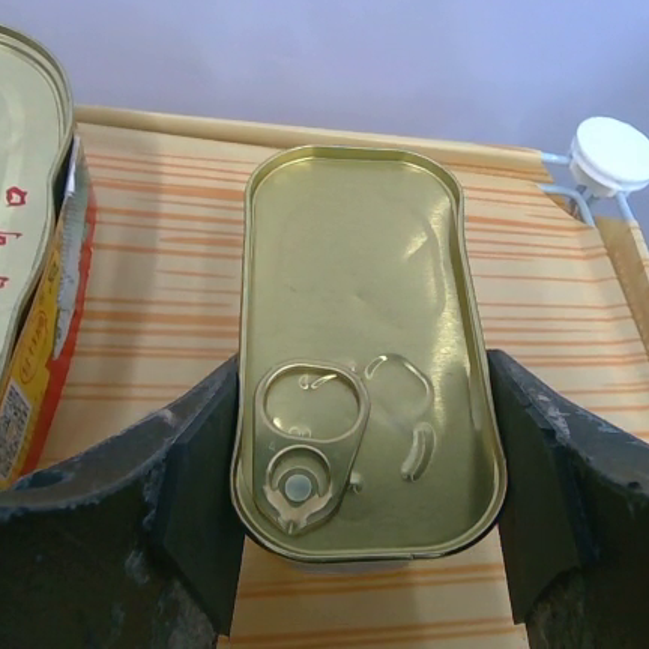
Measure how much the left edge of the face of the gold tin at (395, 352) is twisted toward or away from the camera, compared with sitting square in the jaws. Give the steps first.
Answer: Normal (right, down, forward): [0.06, -0.53, -0.85]
Line between the fingertips: [1.00, 0.00, -0.09]
Result: 8 degrees toward.
